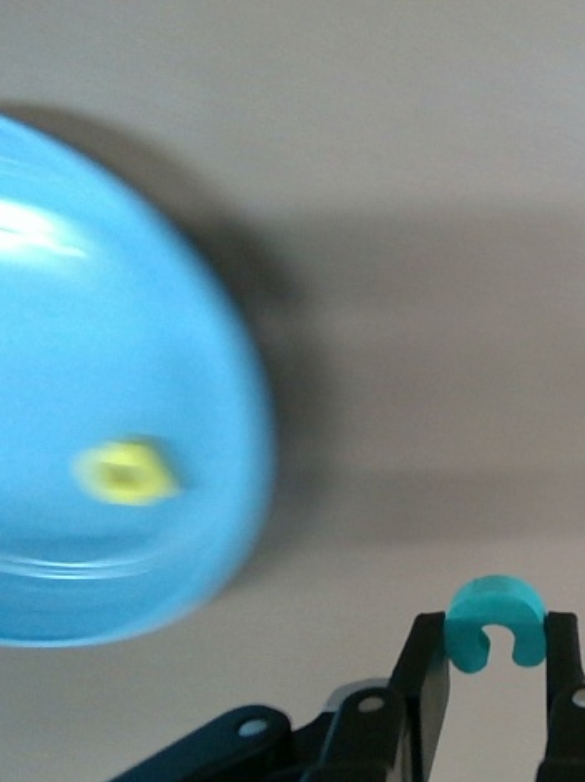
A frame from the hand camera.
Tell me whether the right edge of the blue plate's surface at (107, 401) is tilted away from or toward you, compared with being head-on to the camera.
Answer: Toward.
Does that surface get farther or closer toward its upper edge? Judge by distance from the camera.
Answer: Closer.
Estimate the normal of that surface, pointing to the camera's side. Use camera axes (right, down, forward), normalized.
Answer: x=-0.37, y=0.33, z=-0.87
